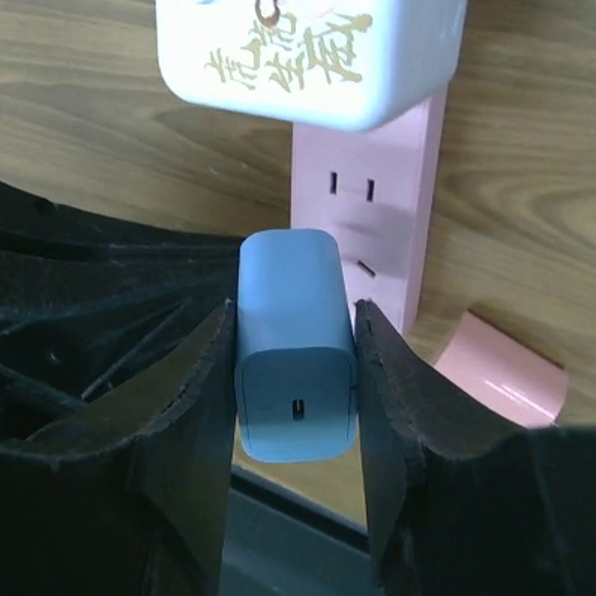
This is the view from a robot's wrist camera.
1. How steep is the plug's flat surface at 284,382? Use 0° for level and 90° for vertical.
28 deg
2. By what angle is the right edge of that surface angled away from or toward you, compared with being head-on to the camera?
1 deg toward
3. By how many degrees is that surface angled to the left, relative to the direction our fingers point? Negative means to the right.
-3
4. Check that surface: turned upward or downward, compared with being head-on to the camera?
down
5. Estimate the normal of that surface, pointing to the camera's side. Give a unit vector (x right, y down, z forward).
[0.01, 0.55, -0.83]
